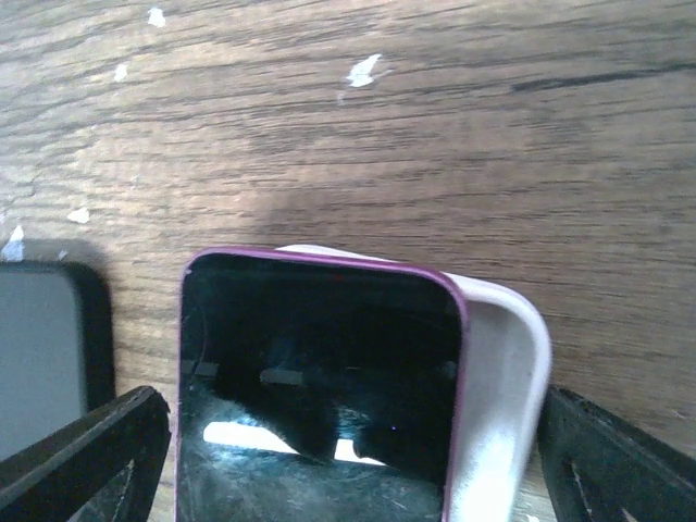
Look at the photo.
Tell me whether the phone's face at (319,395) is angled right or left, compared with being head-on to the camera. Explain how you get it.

Normal (right, down, forward): x=-0.30, y=0.09, z=-0.95
Result: left

